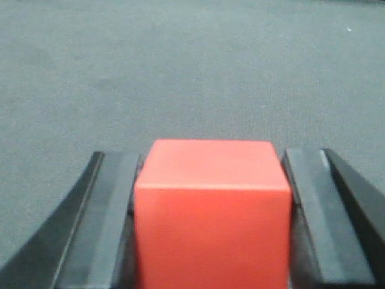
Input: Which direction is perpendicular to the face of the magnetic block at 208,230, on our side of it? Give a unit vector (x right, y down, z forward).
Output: (-0.03, 0.33, -0.94)
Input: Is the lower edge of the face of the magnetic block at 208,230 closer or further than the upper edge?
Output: Further.
